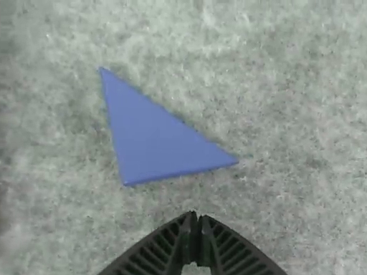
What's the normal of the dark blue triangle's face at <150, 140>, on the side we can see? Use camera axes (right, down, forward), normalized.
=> (0.07, -0.18, -0.98)
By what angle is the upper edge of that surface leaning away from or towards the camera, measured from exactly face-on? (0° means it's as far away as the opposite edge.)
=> Away by 10°.
